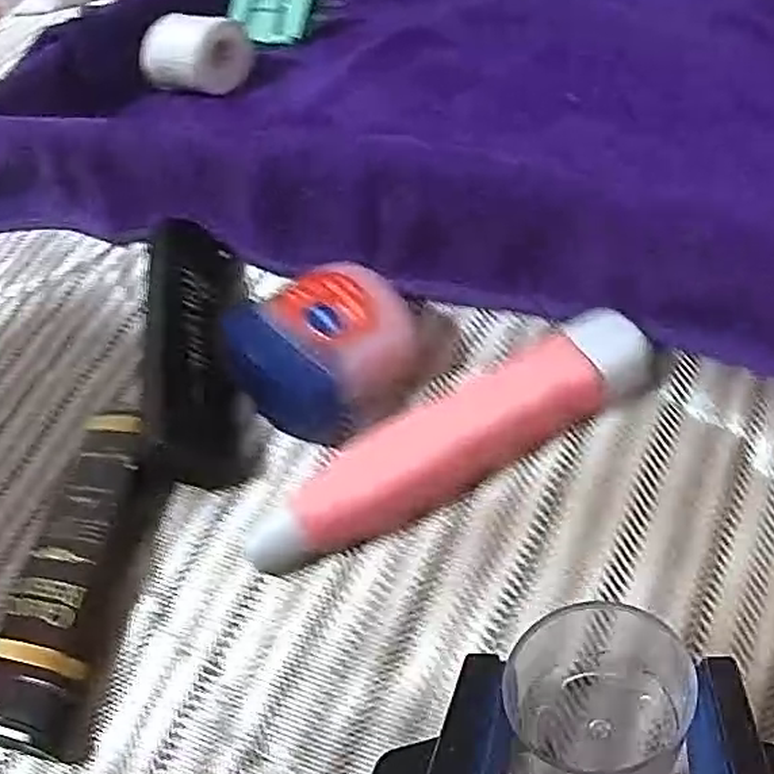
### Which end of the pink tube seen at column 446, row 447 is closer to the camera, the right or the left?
The left end

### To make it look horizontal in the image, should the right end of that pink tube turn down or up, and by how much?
Turn it 31° down

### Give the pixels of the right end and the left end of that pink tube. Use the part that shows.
column 643, row 333 and column 253, row 564

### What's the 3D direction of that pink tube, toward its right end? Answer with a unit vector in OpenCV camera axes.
[0.86, -0.48, 0.14]

